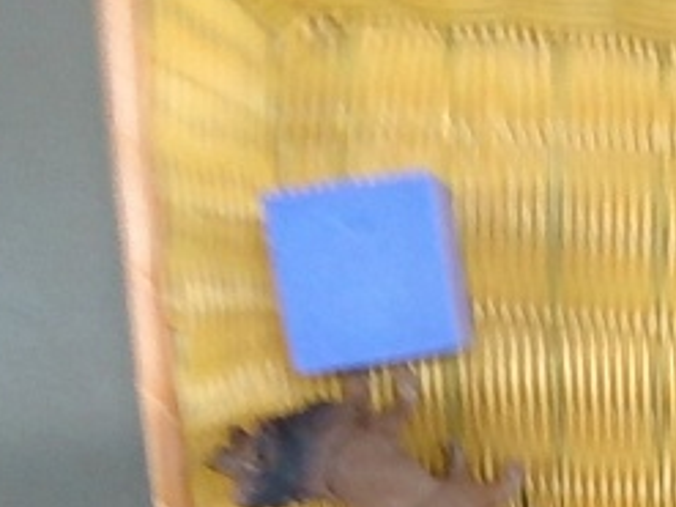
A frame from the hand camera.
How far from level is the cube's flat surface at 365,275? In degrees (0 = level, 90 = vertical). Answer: 3 degrees
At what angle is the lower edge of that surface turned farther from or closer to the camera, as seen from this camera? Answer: 2 degrees closer to the camera
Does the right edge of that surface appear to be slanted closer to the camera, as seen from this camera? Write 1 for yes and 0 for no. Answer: 1
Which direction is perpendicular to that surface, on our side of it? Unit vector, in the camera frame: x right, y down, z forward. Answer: (-0.24, -0.05, -0.97)
